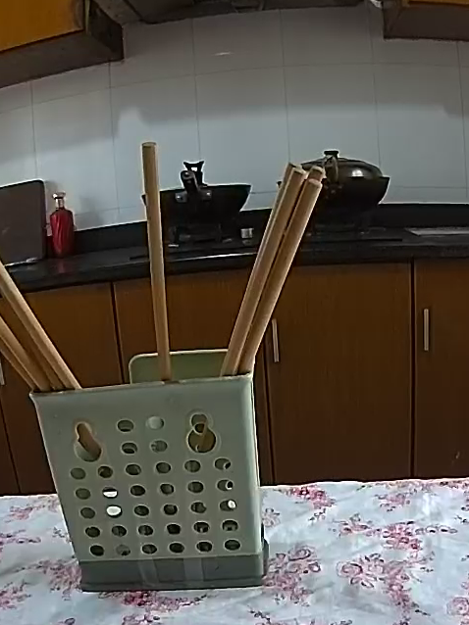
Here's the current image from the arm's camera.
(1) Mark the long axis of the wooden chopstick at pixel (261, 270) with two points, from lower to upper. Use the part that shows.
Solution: (226, 376) and (298, 165)
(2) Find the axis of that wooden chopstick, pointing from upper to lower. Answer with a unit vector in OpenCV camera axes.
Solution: x=-0.26, y=0.84, z=0.47
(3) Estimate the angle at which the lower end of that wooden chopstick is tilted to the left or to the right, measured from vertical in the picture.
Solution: 19 degrees left
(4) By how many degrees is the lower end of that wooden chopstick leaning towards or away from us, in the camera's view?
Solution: 24 degrees away
